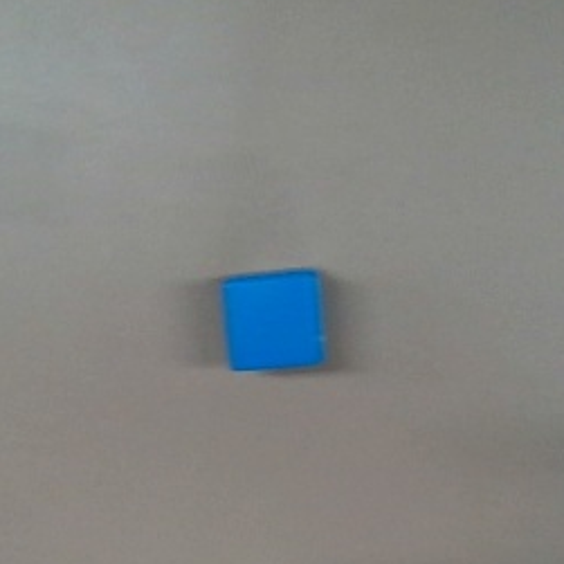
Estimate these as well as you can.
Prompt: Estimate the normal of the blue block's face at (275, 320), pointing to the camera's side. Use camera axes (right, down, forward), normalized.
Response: [-0.07, 0.03, -1.00]

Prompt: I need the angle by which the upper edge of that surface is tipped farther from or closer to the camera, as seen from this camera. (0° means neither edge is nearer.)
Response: closer by 4 degrees

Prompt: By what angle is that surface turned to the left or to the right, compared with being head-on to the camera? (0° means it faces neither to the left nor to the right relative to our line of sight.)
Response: left by 4 degrees

